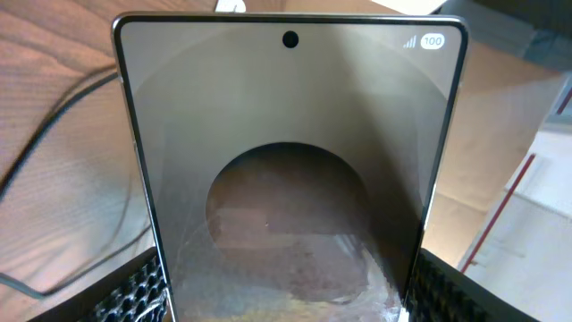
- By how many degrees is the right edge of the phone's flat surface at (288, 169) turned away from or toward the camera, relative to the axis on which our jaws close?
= 1° away
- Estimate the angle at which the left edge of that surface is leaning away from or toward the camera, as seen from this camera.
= 1° toward
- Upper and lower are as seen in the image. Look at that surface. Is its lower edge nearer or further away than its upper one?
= Further away
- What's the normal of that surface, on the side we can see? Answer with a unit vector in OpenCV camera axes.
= [0.01, 0.37, -0.93]
